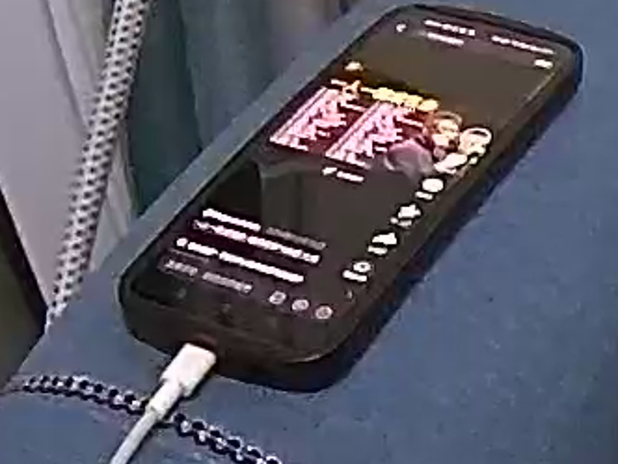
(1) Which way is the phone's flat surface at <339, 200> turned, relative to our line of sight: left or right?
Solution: Left
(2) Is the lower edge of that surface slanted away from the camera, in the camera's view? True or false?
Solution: False
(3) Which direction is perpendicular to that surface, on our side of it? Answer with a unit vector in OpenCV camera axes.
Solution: (-0.12, -0.78, -0.62)
